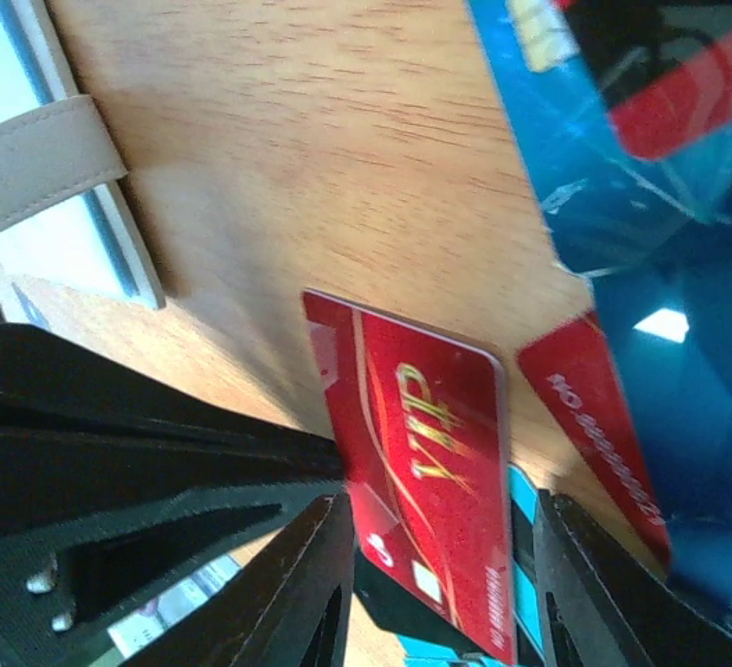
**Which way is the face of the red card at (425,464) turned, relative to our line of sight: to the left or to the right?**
left

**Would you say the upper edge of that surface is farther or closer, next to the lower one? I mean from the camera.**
closer

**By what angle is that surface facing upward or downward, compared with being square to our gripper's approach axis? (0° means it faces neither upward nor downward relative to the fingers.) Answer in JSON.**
{"direction": "down", "degrees": 7}

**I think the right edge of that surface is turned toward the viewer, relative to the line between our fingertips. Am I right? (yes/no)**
yes

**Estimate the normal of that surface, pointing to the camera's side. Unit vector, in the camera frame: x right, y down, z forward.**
x=-0.74, y=0.42, z=-0.53

